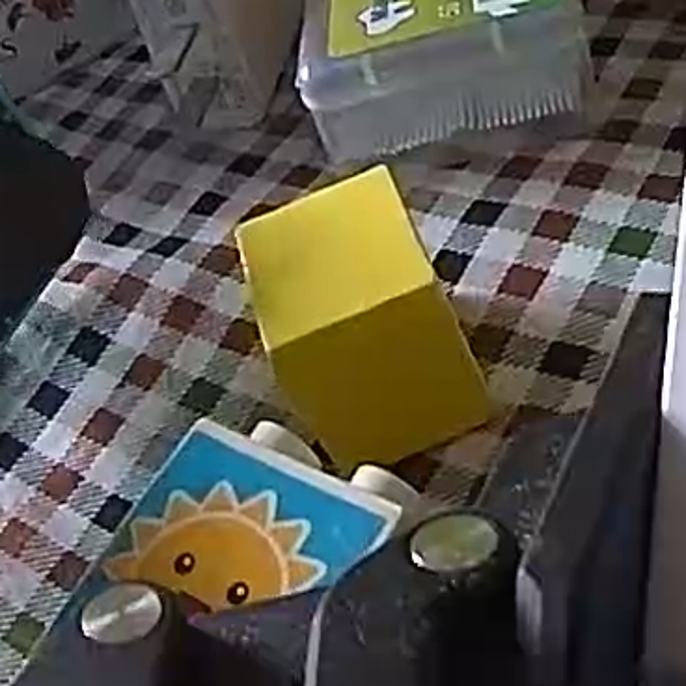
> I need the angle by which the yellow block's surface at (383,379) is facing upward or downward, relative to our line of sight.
Down by 41 degrees
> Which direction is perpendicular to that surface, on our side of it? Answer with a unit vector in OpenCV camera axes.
x=0.18, y=0.62, z=-0.76
